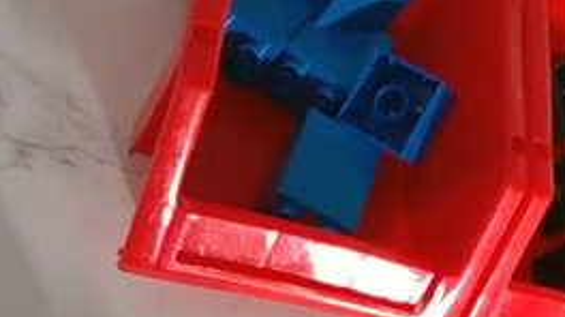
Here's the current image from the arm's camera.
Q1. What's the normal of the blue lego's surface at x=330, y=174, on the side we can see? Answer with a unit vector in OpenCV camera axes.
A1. x=0.35, y=-0.41, z=-0.84

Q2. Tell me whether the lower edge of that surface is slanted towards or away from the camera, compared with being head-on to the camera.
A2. Towards

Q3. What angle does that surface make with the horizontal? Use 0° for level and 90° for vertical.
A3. 2°

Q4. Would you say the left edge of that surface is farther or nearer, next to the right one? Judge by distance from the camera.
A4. Nearer

